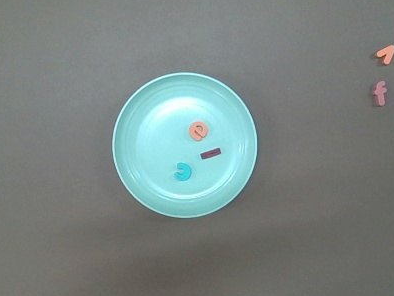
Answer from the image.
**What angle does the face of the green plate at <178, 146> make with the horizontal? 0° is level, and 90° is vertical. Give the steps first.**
Normal (right, down, forward): (0.05, 0.06, -1.00)
Up: (0.04, 0.07, -1.00)
Result: 1 deg

